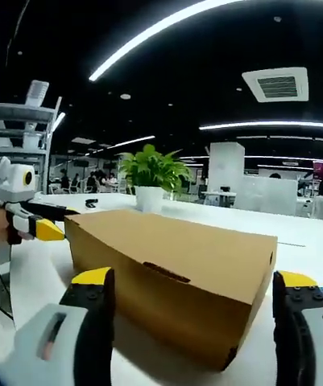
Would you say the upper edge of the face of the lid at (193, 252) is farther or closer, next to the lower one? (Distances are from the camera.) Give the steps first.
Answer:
Normal (right, down, forward): x=0.02, y=-1.00, z=-0.09
Result: farther
